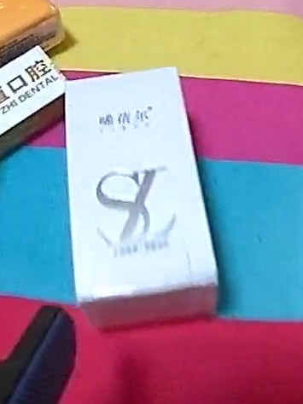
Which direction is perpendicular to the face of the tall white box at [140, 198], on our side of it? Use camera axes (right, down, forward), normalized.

(-0.08, -0.46, -0.88)

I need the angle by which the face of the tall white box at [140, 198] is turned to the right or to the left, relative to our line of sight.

7° left

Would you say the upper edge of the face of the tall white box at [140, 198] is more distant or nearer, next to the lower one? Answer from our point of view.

more distant

